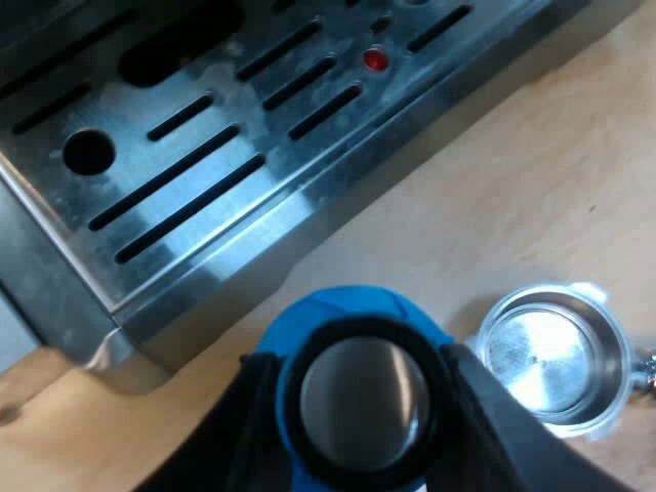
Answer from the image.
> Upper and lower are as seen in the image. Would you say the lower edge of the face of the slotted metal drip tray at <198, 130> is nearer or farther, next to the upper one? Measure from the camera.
nearer
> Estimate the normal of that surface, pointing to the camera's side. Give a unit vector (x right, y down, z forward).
x=0.07, y=-0.27, z=-0.96
